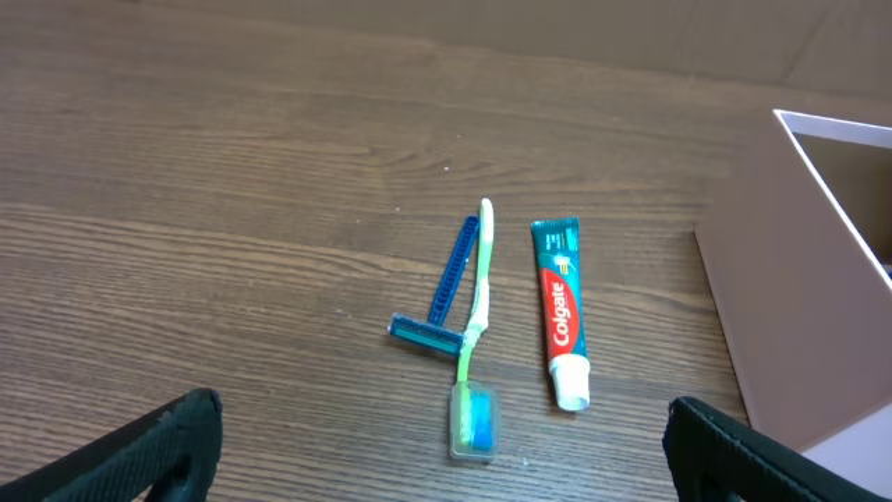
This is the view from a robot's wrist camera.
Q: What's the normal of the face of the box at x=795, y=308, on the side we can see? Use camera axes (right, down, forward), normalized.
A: (-0.98, -0.19, 0.08)
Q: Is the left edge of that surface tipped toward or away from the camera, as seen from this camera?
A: Away.
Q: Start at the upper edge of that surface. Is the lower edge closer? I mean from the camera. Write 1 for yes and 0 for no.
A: 1
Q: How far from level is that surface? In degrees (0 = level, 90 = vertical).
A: 89 degrees.
